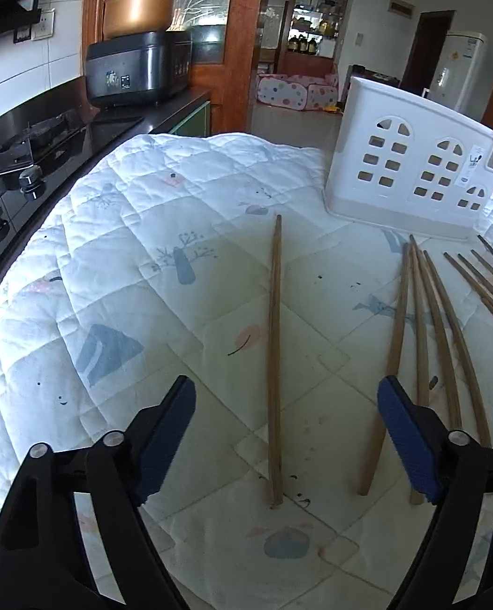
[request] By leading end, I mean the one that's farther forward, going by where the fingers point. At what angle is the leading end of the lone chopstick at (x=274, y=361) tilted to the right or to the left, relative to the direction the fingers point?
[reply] 1° to the left
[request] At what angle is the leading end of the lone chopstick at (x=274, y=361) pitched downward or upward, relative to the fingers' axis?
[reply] 36° upward
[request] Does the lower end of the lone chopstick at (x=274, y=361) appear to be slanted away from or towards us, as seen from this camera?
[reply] Towards us
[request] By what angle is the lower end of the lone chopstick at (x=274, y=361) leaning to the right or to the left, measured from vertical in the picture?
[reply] 0°
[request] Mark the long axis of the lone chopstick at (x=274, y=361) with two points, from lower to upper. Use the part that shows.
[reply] (x=274, y=505) and (x=276, y=215)
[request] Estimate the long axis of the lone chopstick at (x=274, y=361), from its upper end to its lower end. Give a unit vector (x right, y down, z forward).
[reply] (-0.07, 0.79, -0.61)
